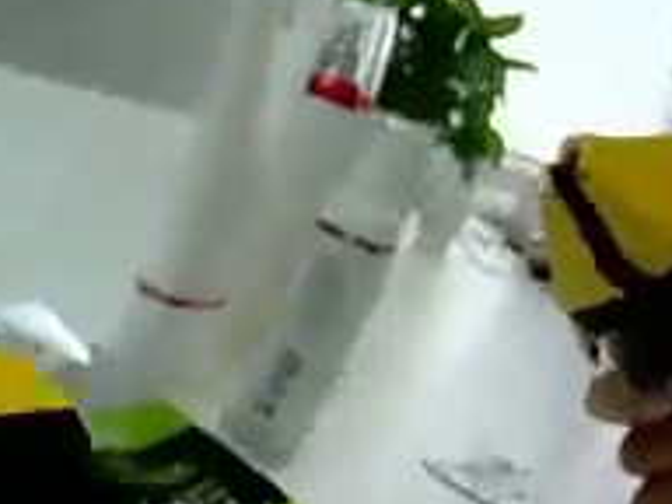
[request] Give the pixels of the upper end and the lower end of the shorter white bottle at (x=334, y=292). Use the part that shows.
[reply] (x=404, y=121) and (x=244, y=453)
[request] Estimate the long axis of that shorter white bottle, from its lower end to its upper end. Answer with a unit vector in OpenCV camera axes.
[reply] (0.40, -0.91, -0.10)
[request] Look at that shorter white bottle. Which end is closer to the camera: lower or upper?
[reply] The upper end.
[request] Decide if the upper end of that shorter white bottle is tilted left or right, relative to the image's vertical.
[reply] Right.
